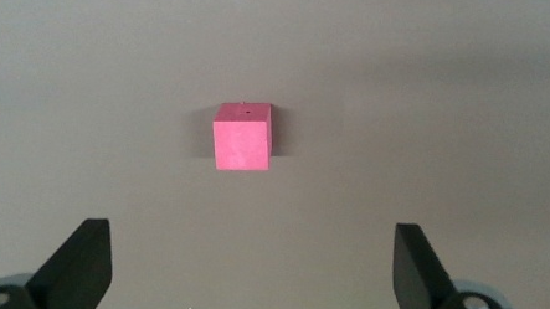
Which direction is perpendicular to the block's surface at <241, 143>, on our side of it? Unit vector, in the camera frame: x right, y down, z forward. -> [-0.05, 0.42, -0.91]
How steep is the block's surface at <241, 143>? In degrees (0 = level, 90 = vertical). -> 0°
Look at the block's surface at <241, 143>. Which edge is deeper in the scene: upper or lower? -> The lower edge
